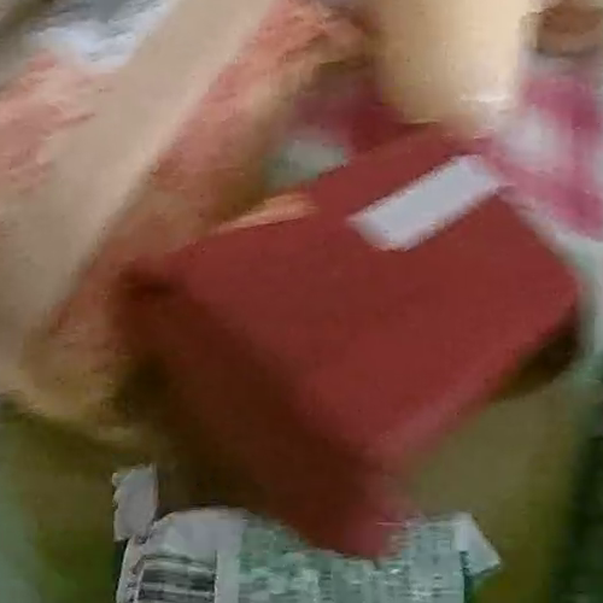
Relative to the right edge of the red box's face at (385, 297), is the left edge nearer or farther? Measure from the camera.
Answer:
Nearer.
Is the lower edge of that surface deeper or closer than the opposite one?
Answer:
Closer.
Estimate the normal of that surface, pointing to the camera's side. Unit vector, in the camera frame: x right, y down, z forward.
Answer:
(0.25, -0.55, -0.79)
